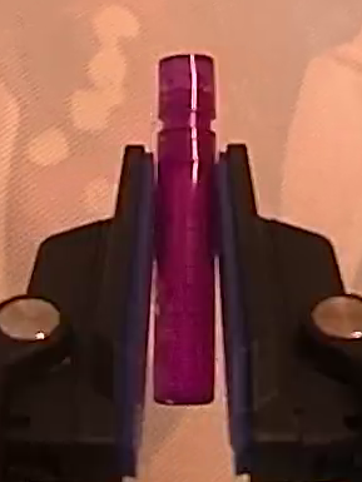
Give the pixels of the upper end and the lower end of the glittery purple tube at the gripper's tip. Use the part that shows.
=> (186, 54) and (185, 403)
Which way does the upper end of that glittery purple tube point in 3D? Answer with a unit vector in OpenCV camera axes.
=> [0.01, -0.97, 0.23]
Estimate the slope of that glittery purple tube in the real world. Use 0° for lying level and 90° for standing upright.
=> 3 deg
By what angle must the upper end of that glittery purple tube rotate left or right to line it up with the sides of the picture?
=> 0 deg
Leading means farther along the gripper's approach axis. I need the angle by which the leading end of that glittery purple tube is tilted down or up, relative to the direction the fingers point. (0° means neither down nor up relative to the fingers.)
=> up by 42 deg
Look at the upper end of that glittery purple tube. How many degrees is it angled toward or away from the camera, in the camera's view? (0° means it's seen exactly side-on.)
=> away from the camera by 15 deg
